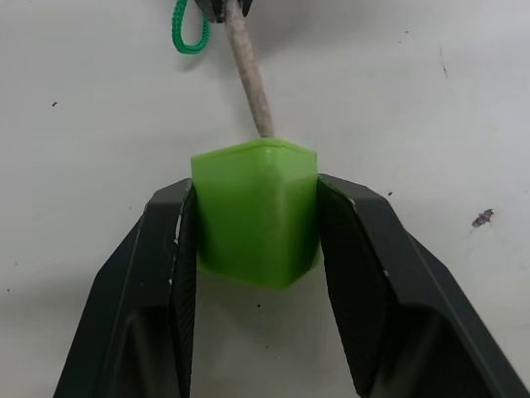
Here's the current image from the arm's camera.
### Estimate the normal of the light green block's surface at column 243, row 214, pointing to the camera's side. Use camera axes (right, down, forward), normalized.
(-0.47, 0.04, -0.88)

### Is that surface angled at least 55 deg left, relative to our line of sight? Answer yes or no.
no

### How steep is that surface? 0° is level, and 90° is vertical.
38 deg

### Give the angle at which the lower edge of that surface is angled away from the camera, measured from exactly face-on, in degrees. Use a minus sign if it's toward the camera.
5

